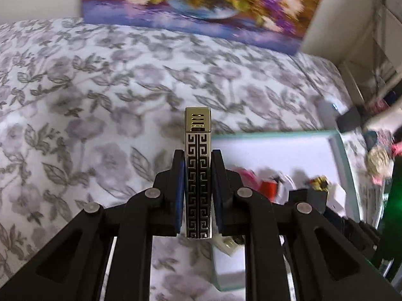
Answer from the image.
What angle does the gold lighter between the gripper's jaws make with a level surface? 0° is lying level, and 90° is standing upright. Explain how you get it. Ends: lower (199, 238); upper (195, 106)
Axis, upper to lower (right, down, forward): x=0.03, y=1.00, z=-0.07
Up: x=0.18, y=-0.35, z=-0.92
Result: 16 degrees
